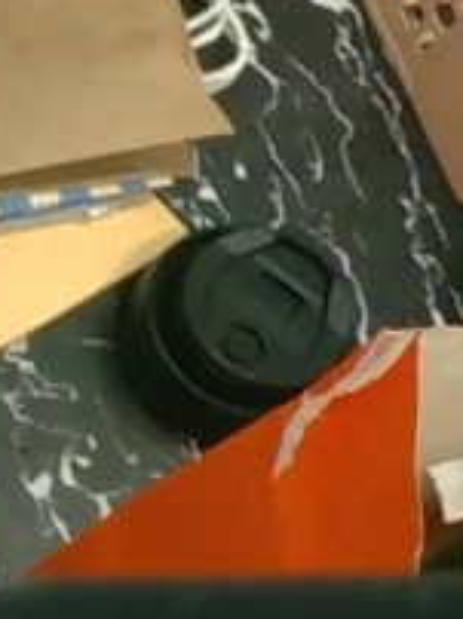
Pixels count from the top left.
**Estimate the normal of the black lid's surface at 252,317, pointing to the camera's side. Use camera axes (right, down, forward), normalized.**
x=0.44, y=-0.38, z=-0.82

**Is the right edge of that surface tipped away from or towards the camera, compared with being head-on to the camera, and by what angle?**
away from the camera by 29°

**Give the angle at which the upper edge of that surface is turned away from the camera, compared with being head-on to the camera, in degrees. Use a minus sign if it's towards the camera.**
25

